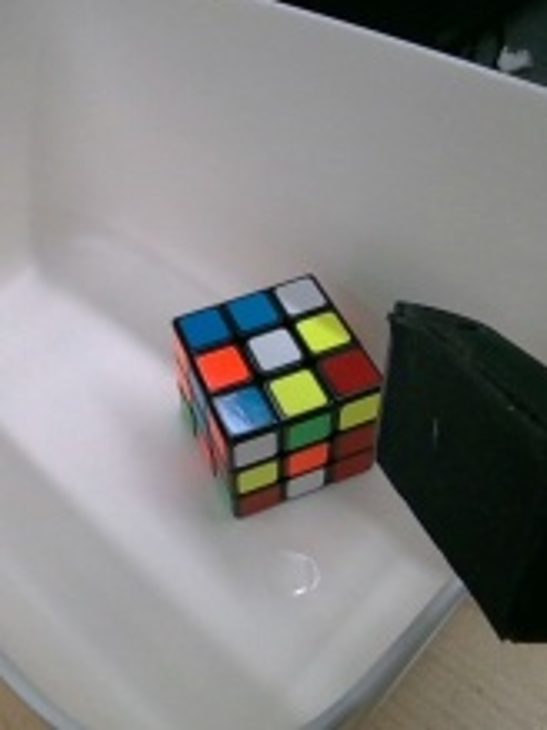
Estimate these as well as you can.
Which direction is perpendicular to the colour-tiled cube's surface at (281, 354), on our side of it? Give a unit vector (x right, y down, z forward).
(0.02, -0.58, -0.81)
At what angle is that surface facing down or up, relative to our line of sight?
36 deg up
